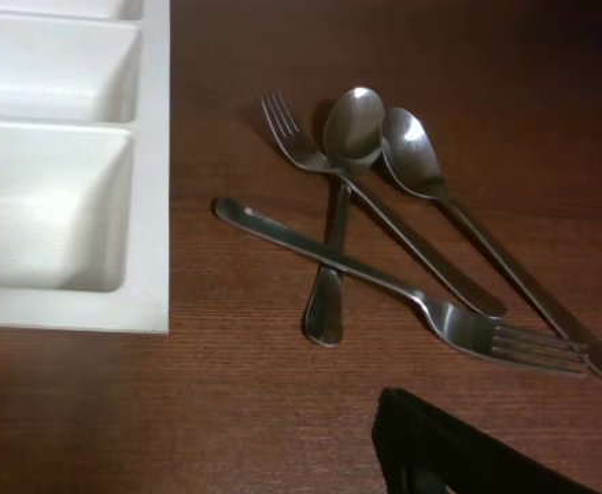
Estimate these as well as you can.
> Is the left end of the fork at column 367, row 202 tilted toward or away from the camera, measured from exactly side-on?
away from the camera
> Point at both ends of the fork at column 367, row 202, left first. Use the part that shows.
column 254, row 106 and column 500, row 315
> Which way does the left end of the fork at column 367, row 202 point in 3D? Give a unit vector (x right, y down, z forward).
x=-0.68, y=-0.70, z=0.23
